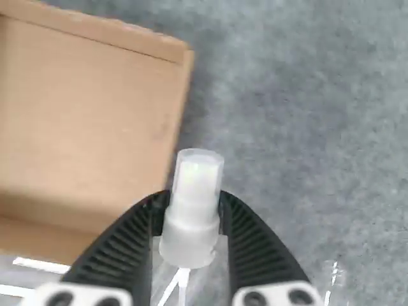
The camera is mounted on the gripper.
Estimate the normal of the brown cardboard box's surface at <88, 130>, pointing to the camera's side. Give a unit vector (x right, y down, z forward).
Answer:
(0.04, 0.12, -0.99)
